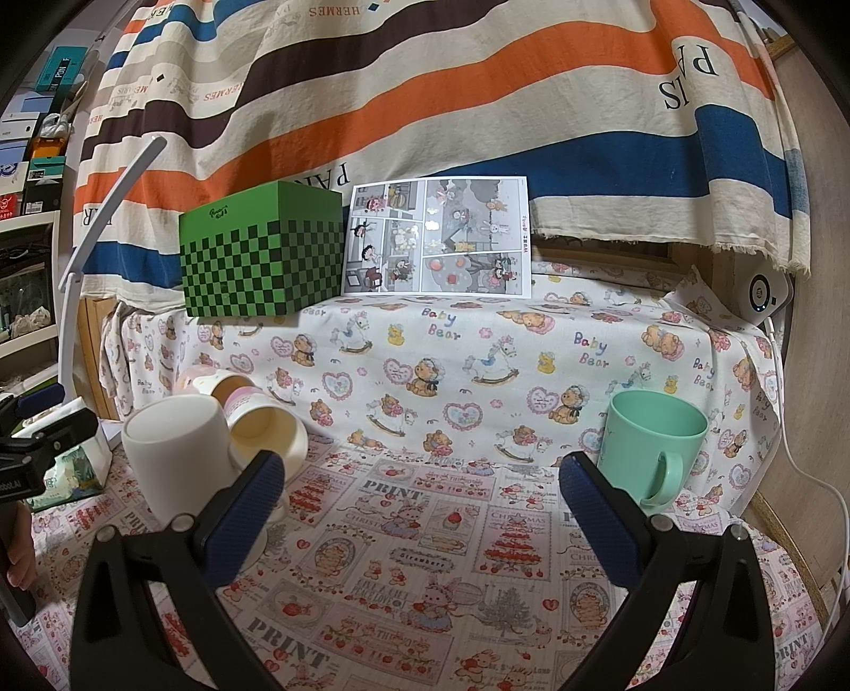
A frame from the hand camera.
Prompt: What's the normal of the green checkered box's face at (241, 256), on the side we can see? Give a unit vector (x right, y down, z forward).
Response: [-0.23, 0.31, -0.92]

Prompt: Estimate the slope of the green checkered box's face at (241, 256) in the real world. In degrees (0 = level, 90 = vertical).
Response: 86 degrees.

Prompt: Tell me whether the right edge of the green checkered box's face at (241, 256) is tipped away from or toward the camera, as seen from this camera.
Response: Toward.

